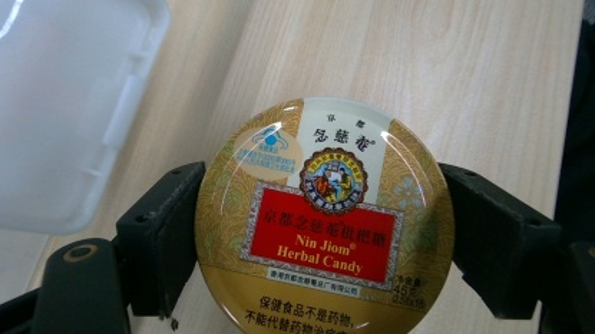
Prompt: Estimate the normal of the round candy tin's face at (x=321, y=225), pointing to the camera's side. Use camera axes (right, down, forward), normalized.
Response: [0.00, -0.07, -1.00]

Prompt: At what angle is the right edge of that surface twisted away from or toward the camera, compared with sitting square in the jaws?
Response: 1° toward.

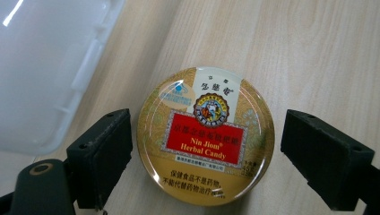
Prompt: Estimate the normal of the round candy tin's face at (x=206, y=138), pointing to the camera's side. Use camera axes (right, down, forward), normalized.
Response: [0.04, -0.19, -0.98]

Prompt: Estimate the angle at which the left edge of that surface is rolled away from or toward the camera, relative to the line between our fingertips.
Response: 2° toward.

